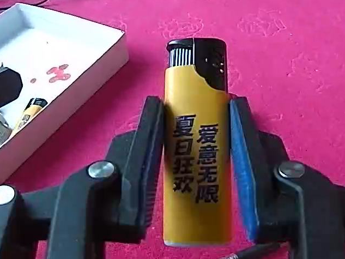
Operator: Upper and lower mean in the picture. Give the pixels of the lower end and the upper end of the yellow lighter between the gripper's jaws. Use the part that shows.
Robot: column 195, row 246 and column 201, row 38
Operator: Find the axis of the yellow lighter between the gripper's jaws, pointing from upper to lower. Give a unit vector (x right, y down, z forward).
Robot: [-0.05, 0.98, -0.17]
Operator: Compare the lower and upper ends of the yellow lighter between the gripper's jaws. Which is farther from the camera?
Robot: upper
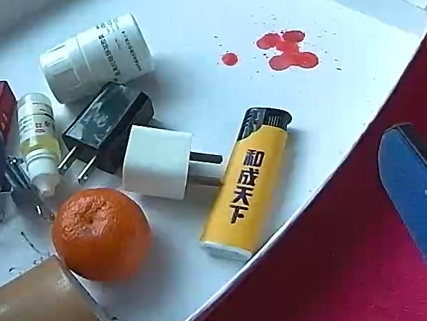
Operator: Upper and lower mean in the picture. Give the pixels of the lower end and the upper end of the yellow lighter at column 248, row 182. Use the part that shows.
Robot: column 225, row 257 and column 269, row 106
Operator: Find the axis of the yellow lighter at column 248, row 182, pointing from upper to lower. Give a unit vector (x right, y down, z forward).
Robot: [-0.28, 0.82, -0.50]
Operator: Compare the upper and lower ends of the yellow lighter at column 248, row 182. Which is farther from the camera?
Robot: upper
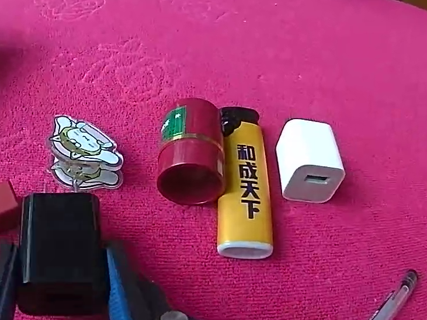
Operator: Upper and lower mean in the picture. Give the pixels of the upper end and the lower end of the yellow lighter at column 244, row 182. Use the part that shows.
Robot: column 240, row 106 and column 242, row 259
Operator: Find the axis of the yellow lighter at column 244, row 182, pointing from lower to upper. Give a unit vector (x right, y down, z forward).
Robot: [0.02, -0.77, 0.64]
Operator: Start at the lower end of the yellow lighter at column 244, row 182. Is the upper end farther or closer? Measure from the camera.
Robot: farther
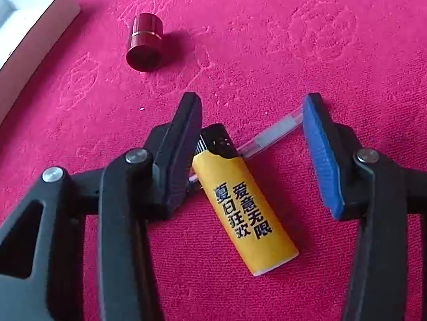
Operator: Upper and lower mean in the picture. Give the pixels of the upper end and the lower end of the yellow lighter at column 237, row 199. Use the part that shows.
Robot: column 201, row 128 and column 277, row 267
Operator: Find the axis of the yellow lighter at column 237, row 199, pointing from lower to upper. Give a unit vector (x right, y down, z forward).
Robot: [-0.39, -0.85, 0.35]
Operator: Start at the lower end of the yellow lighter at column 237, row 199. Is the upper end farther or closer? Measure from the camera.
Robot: farther
